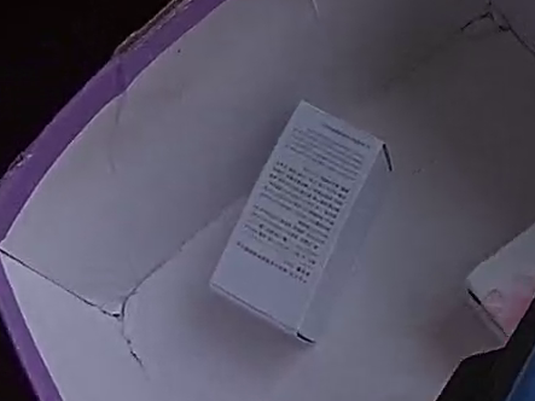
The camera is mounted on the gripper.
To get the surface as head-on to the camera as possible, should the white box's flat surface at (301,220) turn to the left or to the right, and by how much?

turn it 13 deg to the right

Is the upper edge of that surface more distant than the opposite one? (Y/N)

Y

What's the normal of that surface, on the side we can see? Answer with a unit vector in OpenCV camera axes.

x=-0.26, y=-0.30, z=-0.92

